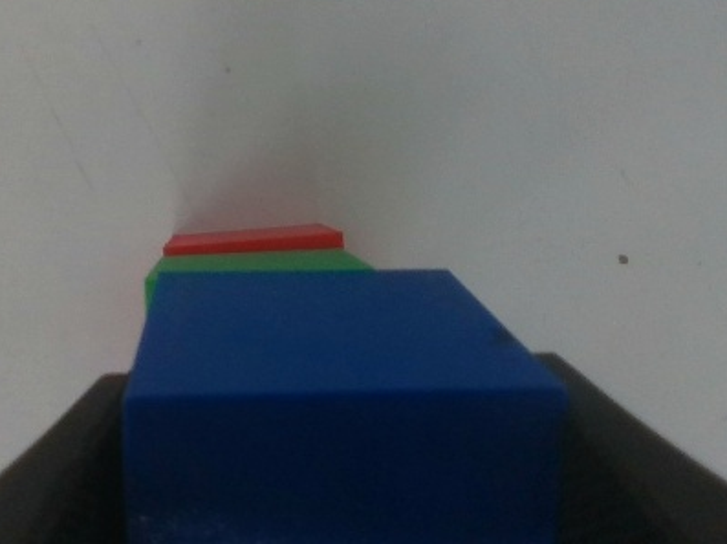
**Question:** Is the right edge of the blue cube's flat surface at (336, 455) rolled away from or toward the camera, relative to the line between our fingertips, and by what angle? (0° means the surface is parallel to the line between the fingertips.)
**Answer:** away by 9°

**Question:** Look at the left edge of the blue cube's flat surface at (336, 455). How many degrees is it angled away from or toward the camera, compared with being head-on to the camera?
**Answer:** toward by 11°

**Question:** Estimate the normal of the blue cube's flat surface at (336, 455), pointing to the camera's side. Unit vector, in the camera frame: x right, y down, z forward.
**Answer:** x=0.21, y=0.05, z=-0.98

